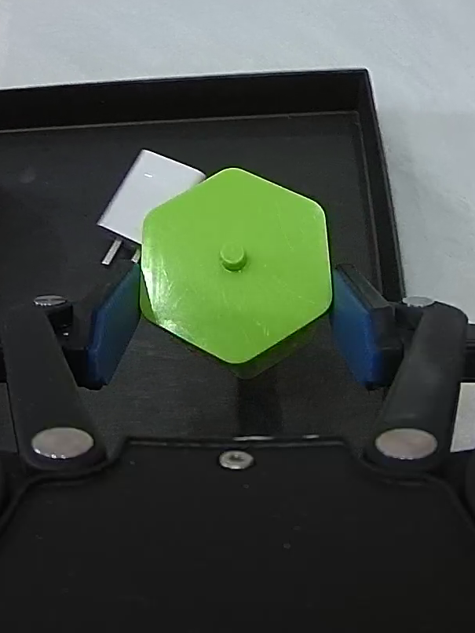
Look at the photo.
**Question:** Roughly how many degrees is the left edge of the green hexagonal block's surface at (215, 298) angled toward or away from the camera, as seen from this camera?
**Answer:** away by 6°

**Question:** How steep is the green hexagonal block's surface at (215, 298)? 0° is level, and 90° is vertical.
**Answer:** 2°

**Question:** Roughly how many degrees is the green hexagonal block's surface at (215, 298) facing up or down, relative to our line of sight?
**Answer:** up by 20°

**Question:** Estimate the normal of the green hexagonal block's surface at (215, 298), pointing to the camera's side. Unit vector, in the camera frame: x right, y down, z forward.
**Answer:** [-0.06, -0.31, -0.95]

